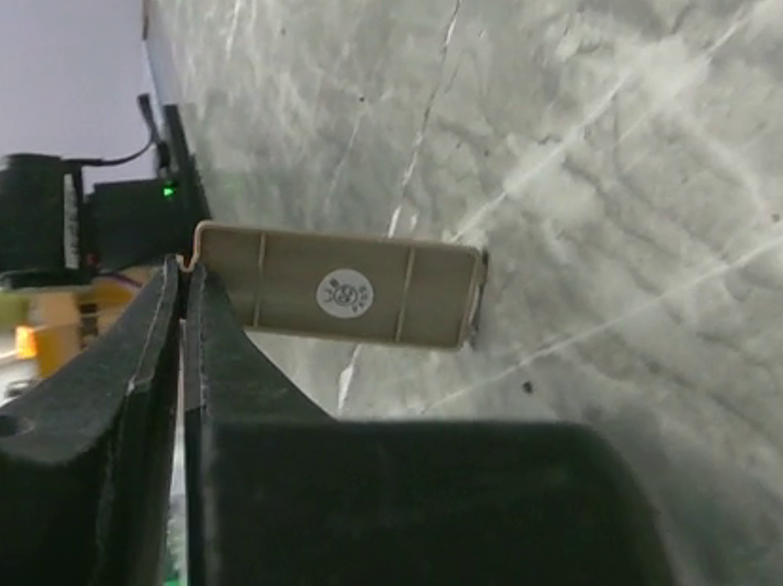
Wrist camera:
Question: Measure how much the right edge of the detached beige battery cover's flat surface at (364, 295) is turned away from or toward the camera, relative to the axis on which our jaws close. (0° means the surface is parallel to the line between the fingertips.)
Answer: 7° toward

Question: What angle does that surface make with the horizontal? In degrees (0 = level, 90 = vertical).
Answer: 72°

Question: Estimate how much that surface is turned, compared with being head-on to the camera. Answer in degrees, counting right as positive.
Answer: 3

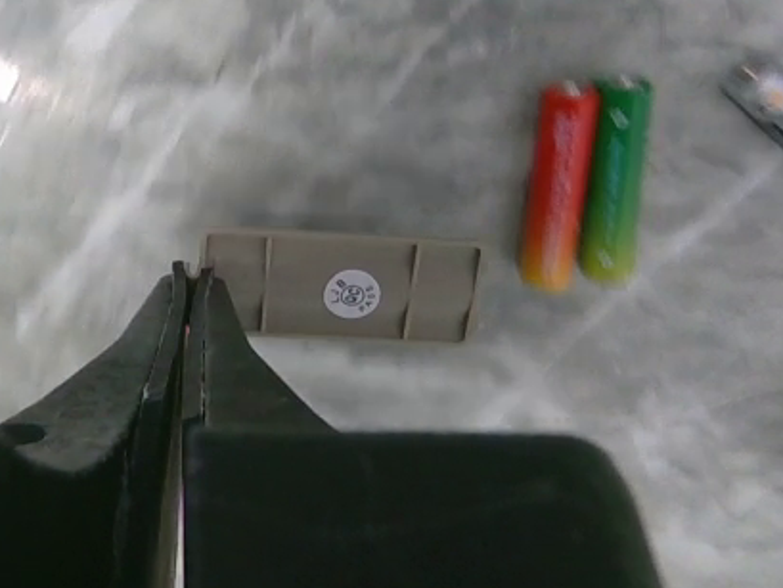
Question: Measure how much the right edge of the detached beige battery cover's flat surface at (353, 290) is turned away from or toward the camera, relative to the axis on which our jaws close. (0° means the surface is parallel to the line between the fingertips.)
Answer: 1° away

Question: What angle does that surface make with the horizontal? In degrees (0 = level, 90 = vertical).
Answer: 6°

